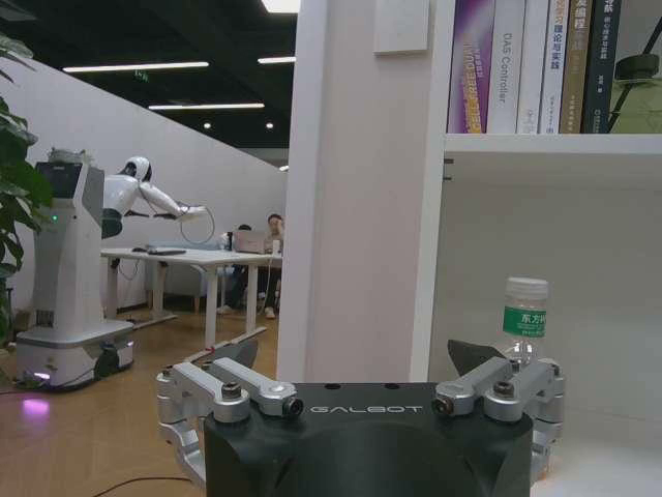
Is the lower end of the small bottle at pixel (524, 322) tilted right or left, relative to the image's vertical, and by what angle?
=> 4 degrees left
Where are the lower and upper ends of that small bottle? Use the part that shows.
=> (521, 367) and (527, 277)
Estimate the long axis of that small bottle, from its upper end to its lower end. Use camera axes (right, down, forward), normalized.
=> [-0.06, 1.00, 0.00]
